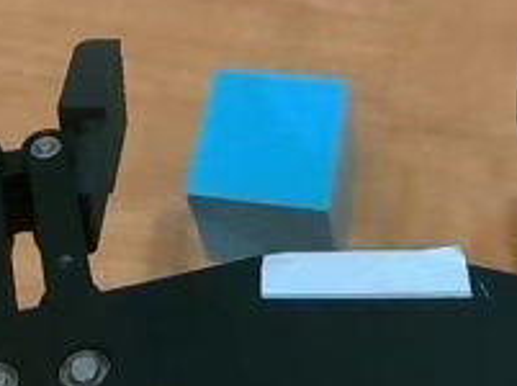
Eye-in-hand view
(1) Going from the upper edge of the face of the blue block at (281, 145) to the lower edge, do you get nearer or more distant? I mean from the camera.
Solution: nearer
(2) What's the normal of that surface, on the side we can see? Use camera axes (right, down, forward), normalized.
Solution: [-0.13, -0.45, -0.88]
